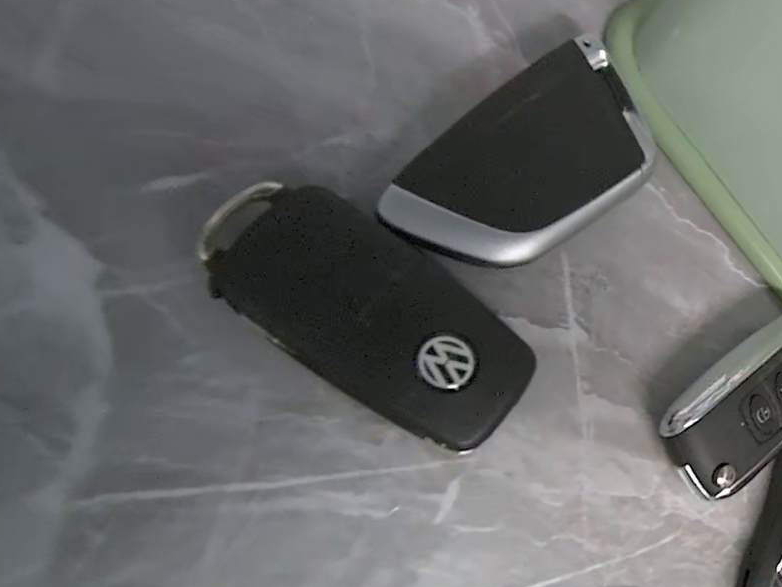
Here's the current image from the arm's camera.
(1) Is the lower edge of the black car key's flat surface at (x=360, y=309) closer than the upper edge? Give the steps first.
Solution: Normal (right, down, forward): [0.05, -0.23, -0.97]
Result: yes
